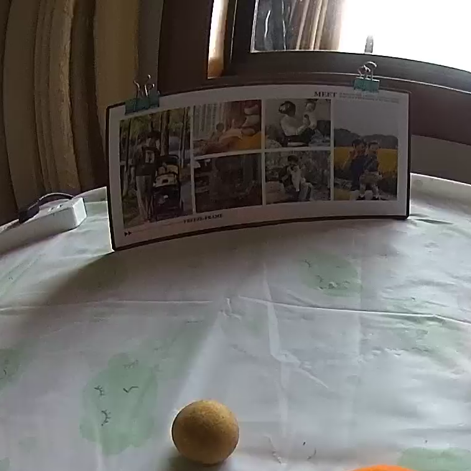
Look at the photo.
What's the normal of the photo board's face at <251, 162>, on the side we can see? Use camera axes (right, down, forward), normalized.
(0.05, 0.06, -1.00)

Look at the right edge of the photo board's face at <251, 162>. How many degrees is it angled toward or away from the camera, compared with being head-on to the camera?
5 degrees away.

